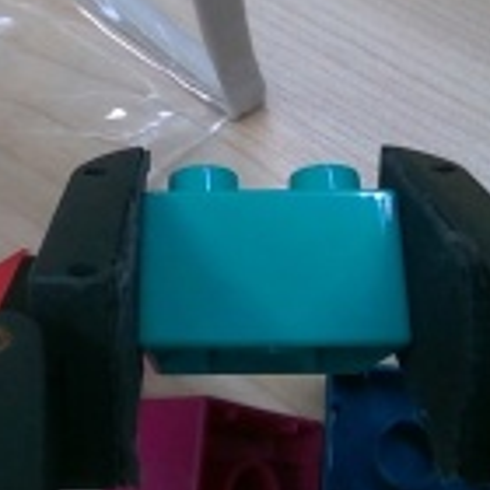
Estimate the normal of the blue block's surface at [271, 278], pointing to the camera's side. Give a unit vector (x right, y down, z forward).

x=0.10, y=-0.31, z=-0.95

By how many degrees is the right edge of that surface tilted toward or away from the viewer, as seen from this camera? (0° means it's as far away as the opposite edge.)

8 degrees away

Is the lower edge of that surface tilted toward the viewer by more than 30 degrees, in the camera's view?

no

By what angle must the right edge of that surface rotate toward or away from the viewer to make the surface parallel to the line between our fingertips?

turn it 2 degrees toward the viewer

